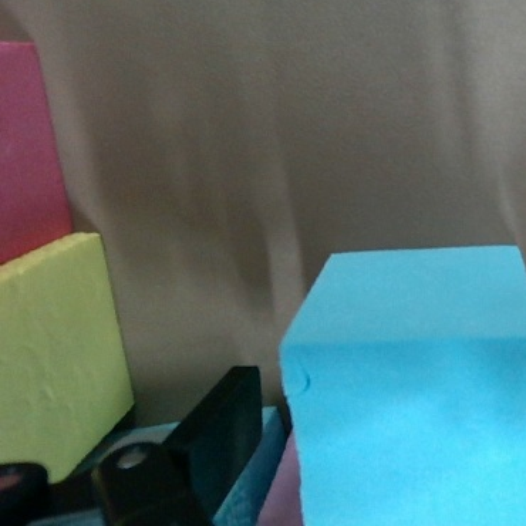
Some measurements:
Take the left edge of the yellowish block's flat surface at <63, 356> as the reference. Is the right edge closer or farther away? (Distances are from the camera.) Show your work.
Normal (right, down, forward): x=0.94, y=-0.02, z=-0.35
Result: Farther away
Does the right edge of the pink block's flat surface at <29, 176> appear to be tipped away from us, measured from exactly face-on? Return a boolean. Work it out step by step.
Normal (right, down, forward): x=0.92, y=-0.07, z=-0.38
Result: True
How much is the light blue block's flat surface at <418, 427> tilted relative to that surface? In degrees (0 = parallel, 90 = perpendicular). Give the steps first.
Normal (right, down, forward): x=-0.32, y=0.33, z=-0.89
Other normal: x=0.92, y=-0.07, z=-0.38
Result: 89°
